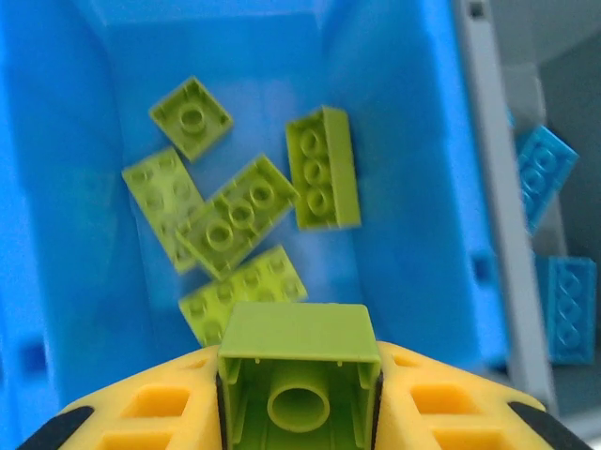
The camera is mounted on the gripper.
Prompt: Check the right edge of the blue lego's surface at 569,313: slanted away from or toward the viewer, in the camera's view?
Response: away from the viewer

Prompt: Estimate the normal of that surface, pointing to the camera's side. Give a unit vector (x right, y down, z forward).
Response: (0.10, -0.04, -0.99)

